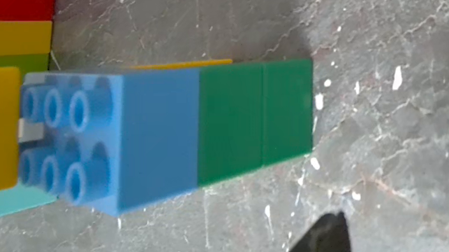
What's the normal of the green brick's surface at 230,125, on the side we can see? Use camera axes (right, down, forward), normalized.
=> [0.49, 0.09, -0.87]
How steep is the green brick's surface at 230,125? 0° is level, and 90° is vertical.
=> 88°.
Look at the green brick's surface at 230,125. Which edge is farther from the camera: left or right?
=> Right.
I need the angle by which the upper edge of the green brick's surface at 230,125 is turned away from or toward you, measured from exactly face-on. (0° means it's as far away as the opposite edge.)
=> Toward by 6°.
